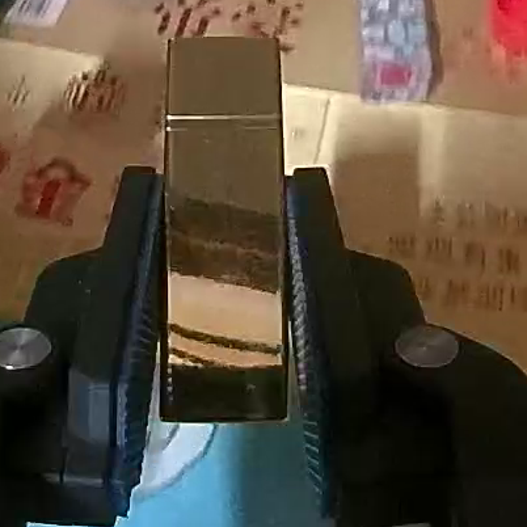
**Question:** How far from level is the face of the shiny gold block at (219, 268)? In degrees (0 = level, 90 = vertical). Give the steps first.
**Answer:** Normal (right, down, forward): [-0.02, -0.17, -0.98]
Up: [-0.06, -0.39, -0.92]
Result: 13°

